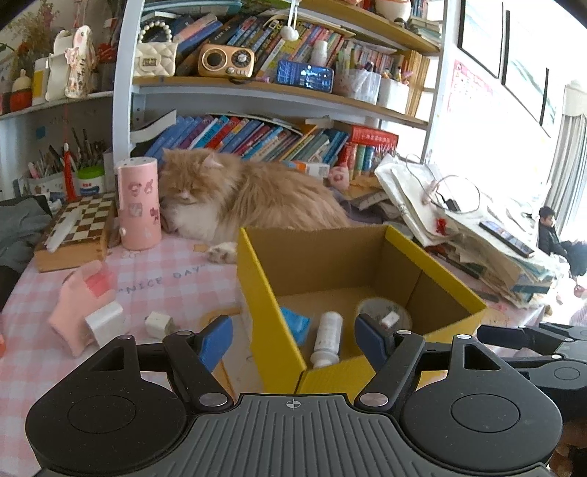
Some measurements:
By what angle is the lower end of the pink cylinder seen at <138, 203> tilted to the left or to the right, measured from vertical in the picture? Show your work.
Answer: Ends: lower <143, 249>; upper <136, 157>
Result: 4 deg right.
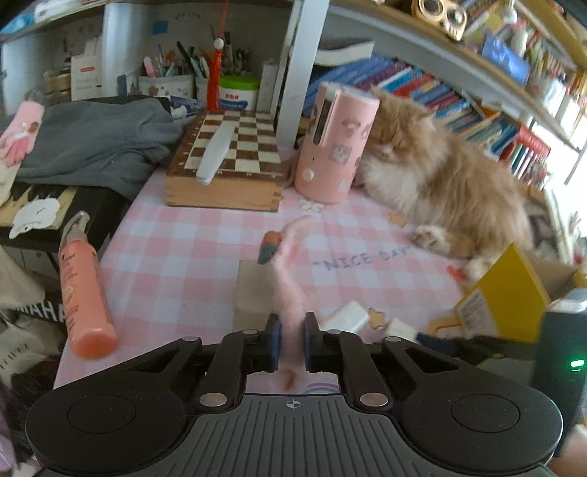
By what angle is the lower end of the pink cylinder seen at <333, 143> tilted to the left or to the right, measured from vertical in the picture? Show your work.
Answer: Ends: lower <317, 201>; upper <348, 86>
Result: 15 deg left.
